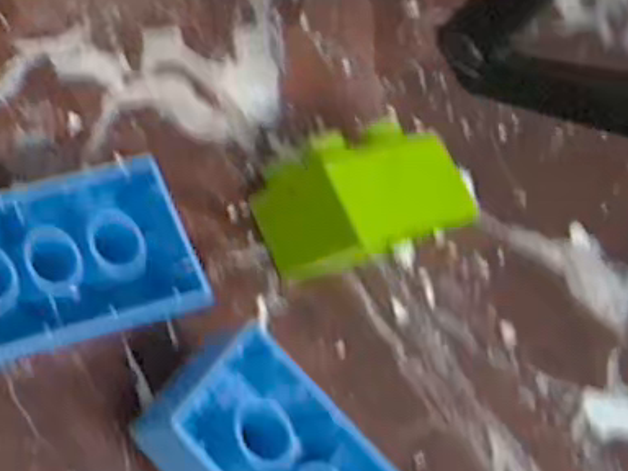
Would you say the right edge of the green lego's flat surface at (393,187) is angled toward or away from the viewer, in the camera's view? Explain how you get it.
Normal (right, down, forward): (0.54, -0.26, -0.80)
Result: Away.
